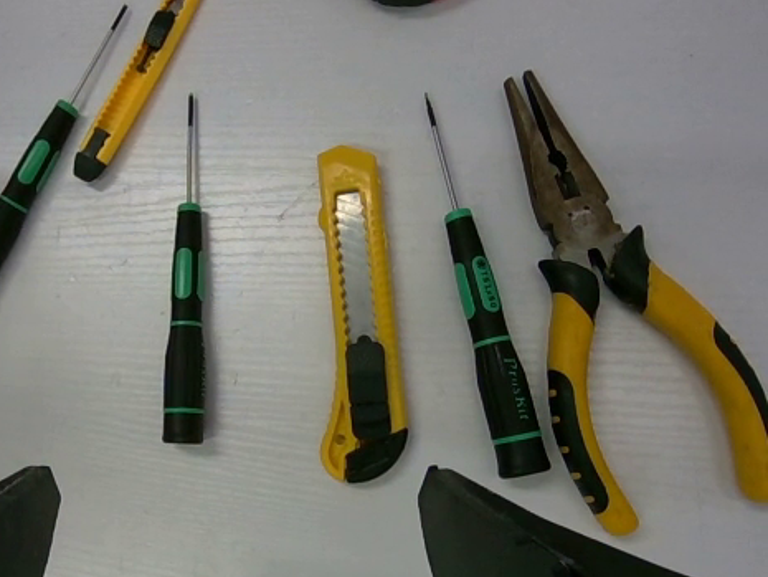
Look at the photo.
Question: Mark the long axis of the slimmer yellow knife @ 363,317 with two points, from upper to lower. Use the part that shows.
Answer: 350,146 and 374,481

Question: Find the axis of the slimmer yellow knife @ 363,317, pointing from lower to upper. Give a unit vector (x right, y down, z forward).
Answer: (-0.09, -0.97, 0.22)

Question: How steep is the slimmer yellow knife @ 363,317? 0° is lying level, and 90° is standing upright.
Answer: 2°

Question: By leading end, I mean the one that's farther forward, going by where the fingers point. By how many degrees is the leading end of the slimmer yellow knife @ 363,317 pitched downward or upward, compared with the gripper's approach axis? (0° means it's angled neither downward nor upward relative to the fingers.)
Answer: up by 36°

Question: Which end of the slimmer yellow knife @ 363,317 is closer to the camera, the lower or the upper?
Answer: lower

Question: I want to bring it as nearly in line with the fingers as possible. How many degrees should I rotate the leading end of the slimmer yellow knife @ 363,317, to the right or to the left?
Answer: turn it right by 3°

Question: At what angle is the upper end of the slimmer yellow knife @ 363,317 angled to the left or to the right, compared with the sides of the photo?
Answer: left by 4°

